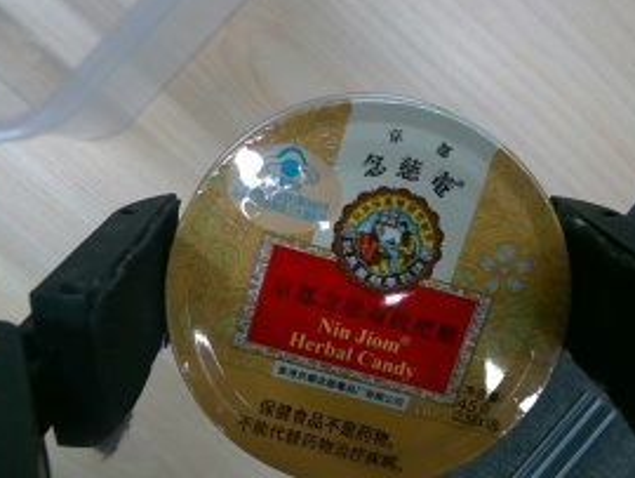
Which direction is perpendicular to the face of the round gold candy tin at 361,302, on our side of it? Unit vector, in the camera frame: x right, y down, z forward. (0.02, 0.15, -0.99)
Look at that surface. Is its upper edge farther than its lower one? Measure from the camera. no
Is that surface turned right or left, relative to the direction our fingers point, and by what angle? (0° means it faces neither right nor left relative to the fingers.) 1 degree right
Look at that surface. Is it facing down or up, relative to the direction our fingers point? up
